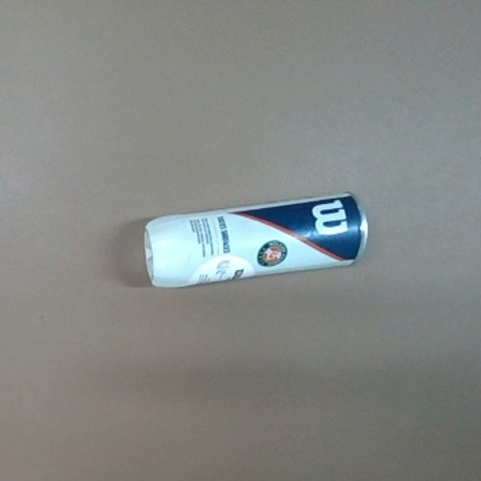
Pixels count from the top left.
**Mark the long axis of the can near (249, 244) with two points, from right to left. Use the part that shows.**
(367, 227) and (145, 259)

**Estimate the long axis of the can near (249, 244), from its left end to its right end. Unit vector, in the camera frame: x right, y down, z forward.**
[0.95, -0.12, 0.28]

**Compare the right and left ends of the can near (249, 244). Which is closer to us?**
left

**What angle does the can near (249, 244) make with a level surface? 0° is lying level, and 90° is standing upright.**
0°

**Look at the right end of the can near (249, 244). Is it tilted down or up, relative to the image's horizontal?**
up

